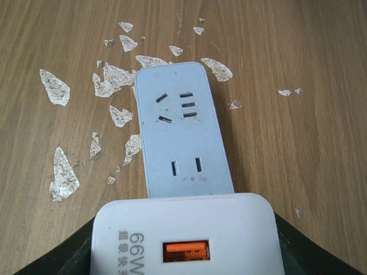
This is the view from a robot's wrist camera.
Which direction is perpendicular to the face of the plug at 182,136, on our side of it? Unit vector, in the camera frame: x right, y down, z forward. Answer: (0.02, -0.34, -0.94)
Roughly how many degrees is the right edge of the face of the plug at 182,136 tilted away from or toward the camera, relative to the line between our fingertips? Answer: 2° away from the camera
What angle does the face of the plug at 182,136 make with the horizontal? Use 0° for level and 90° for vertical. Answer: 1°
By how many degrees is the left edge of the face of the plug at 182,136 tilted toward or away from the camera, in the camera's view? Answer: 1° toward the camera
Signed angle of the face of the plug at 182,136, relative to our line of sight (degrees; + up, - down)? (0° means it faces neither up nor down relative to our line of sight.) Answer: 20
